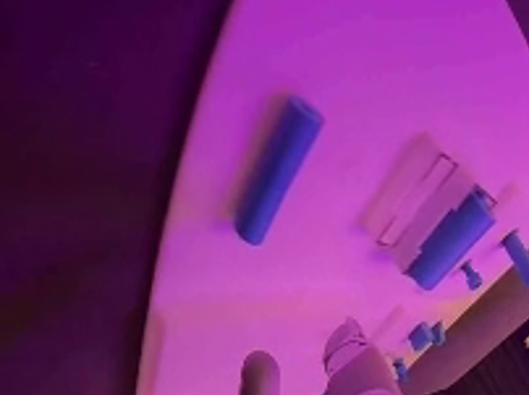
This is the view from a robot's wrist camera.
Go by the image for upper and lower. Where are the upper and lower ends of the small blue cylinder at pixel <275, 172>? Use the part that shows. <310, 105> and <244, 240>
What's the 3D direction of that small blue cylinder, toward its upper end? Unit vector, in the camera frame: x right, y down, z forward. x=0.44, y=-0.78, z=-0.44
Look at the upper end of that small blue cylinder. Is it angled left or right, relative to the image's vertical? right
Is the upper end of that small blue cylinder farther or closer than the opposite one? closer
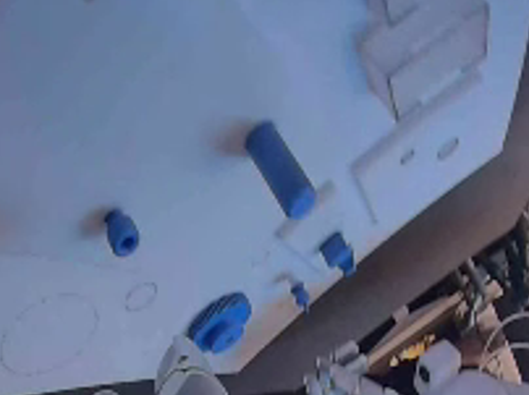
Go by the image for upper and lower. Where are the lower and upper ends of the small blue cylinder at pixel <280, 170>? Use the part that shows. <305, 213> and <254, 128>
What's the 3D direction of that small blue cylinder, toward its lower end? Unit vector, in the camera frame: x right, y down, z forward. x=0.46, y=0.70, z=-0.55
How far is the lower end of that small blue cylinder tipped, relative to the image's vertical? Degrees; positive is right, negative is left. 31
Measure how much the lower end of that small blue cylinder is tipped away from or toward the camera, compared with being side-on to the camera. 35 deg toward the camera
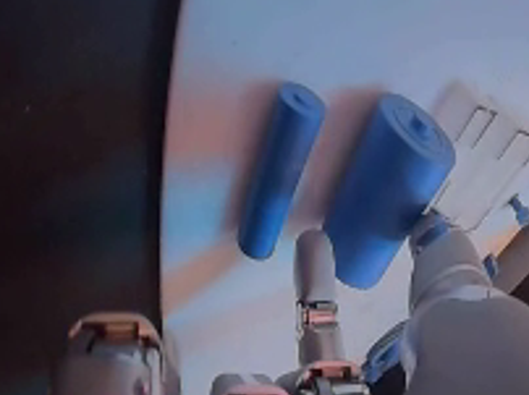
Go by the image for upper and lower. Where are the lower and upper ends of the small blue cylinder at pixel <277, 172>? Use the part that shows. <251, 257> and <307, 89>
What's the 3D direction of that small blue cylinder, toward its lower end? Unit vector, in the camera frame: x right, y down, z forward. x=-0.28, y=0.74, z=0.61
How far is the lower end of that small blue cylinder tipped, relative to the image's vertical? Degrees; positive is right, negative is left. -18
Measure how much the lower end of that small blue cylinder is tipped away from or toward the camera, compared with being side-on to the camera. 36 deg away from the camera
